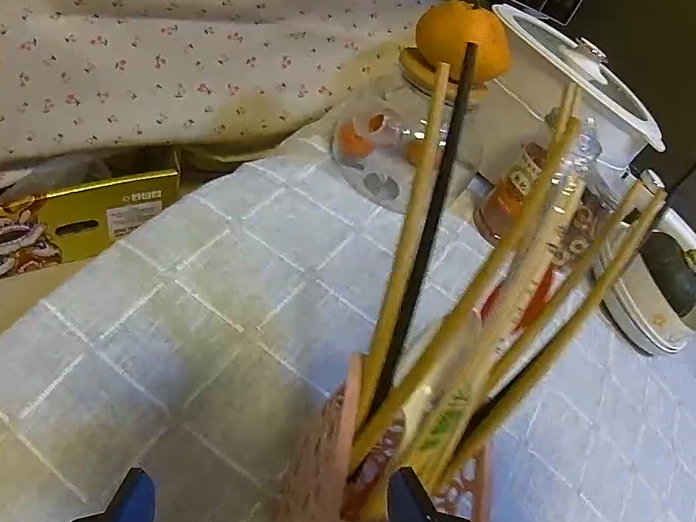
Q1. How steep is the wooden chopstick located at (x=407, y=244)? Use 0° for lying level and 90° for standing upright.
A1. 56°

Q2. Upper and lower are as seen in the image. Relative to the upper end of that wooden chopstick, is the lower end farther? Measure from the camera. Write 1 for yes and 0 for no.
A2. 1

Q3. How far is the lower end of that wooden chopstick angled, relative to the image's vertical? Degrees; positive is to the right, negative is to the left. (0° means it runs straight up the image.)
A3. -14

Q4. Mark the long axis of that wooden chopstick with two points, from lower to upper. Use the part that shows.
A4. (x=356, y=424) and (x=447, y=63)

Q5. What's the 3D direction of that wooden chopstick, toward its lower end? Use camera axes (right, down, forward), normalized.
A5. x=-0.21, y=0.94, z=0.26

